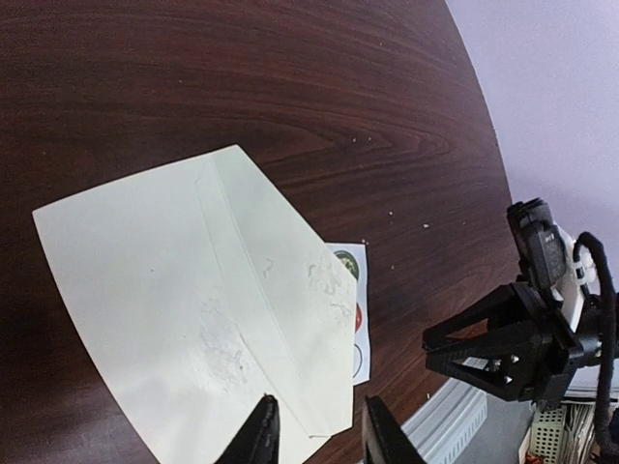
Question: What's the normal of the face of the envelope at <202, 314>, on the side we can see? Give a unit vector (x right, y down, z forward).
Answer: (0.60, -0.14, -0.79)

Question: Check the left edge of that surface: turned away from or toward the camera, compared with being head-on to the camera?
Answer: Toward the camera

